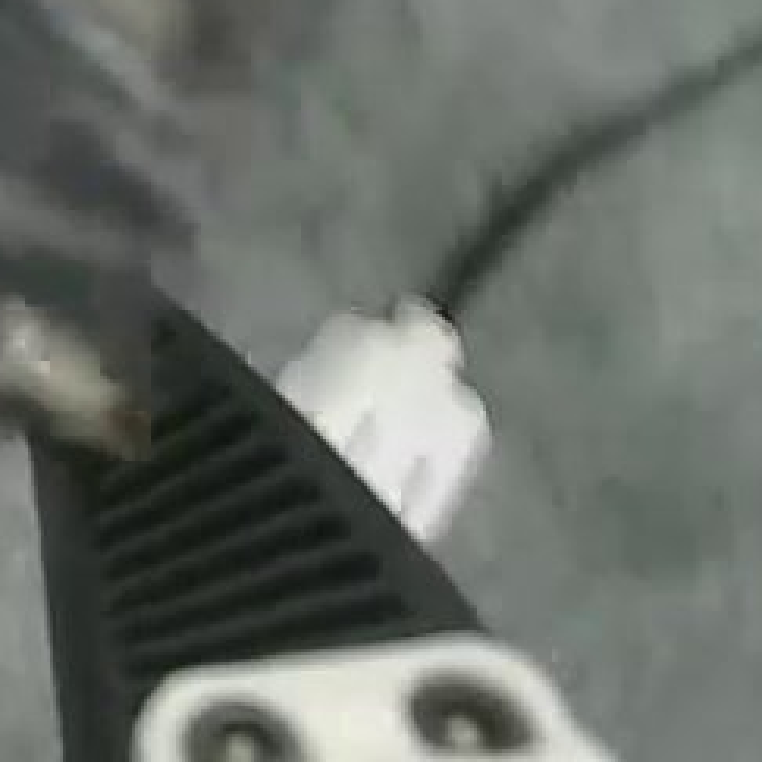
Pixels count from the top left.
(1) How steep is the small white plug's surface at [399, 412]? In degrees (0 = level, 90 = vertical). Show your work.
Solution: Normal (right, down, forward): [0.34, 0.29, -0.90]
Up: [0.34, 0.29, -0.89]
Result: 0 deg
